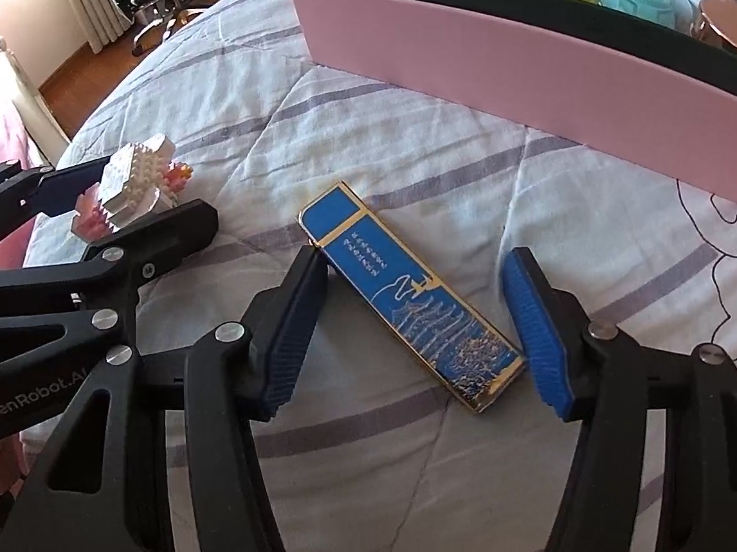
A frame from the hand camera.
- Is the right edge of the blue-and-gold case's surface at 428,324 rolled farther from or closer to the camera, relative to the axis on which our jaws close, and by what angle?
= 2 degrees closer to the camera
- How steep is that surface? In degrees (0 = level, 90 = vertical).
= 5 degrees
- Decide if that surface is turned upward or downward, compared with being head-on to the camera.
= upward
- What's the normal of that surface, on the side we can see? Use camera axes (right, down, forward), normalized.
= (-0.14, -0.29, -0.95)
